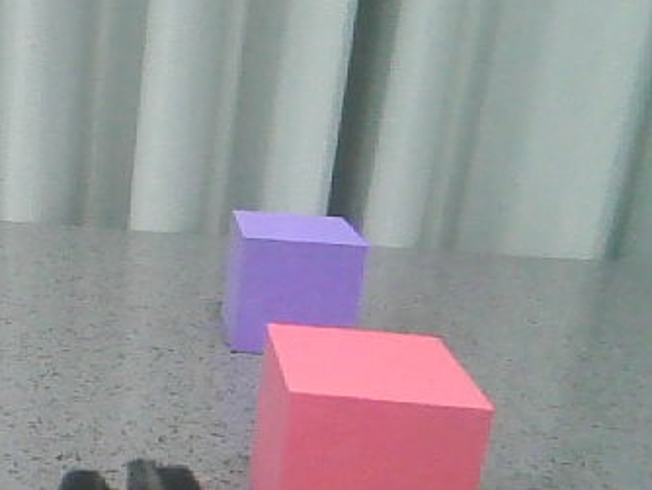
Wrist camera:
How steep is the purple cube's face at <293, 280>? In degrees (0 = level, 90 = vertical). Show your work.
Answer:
Normal (right, down, forward): x=0.17, y=0.30, z=-0.94
Up: x=0.13, y=-0.96, z=-0.24
Result: 87°
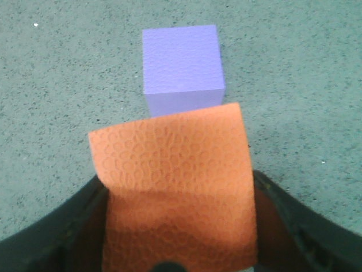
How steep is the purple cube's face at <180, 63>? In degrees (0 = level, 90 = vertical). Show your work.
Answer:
Normal (right, down, forward): x=0.00, y=-0.36, z=-0.93
Up: x=-0.02, y=-0.35, z=-0.94
Result: 1°
